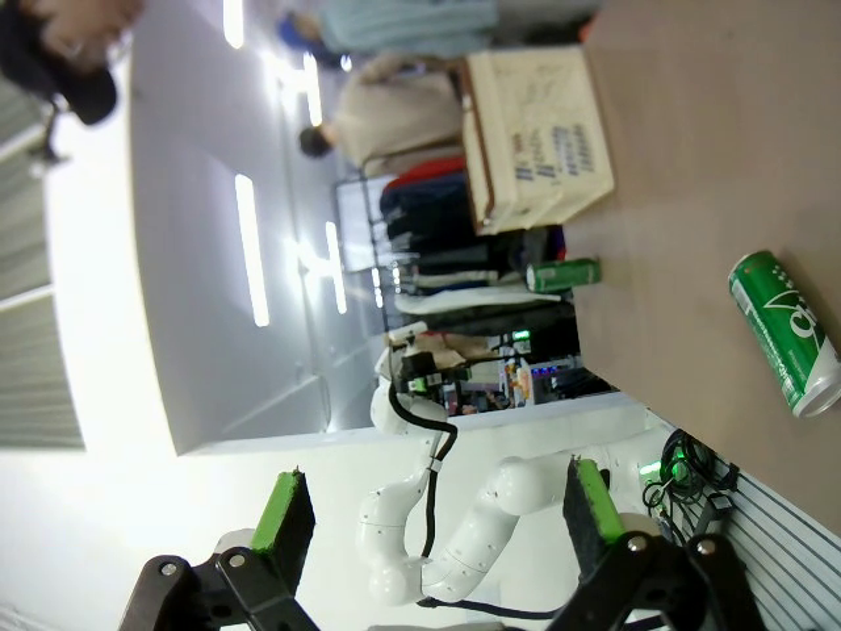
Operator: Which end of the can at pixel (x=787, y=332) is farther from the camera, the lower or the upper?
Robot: Upper.
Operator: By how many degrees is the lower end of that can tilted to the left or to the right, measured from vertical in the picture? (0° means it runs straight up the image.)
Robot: 29° right.
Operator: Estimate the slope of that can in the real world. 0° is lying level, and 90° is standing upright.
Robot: 2°.
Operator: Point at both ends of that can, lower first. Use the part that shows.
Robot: (x=825, y=409) and (x=743, y=258)
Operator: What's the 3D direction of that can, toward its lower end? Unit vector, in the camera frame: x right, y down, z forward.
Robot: [0.03, 0.74, -0.67]
